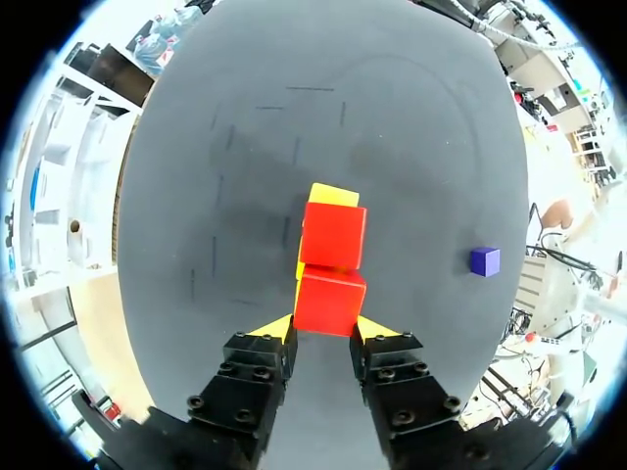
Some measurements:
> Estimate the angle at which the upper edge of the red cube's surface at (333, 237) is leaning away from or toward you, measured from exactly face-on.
1 deg toward.
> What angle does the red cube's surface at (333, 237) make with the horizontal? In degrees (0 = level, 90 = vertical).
3 deg.
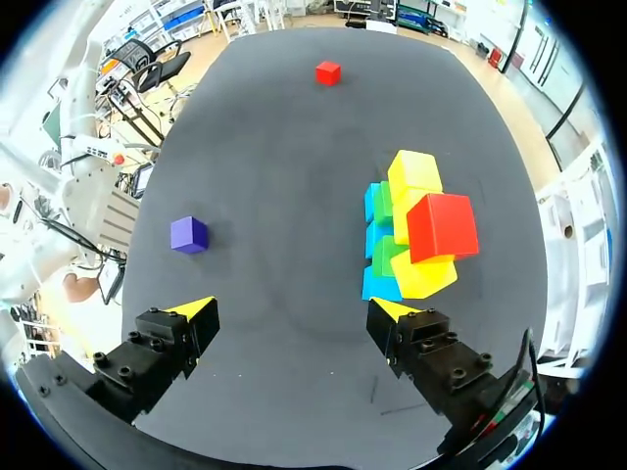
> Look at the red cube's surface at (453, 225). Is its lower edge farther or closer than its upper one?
Closer.
